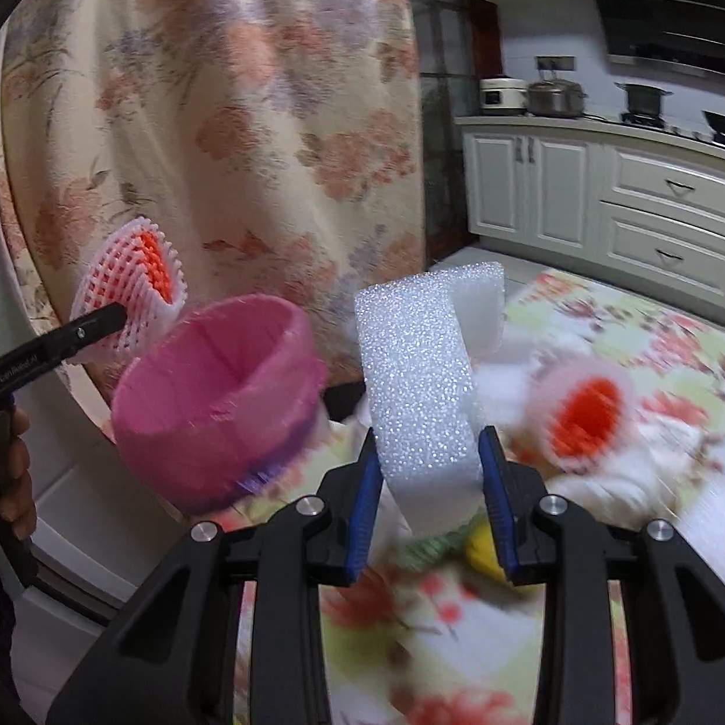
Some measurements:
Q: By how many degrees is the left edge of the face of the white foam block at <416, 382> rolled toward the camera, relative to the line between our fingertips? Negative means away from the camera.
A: -5
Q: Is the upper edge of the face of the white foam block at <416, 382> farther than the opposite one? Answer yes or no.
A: Yes
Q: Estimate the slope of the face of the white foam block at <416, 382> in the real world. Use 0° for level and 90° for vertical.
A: 15°
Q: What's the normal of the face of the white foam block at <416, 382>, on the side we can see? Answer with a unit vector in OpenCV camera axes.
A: x=-0.23, y=-0.58, z=-0.78
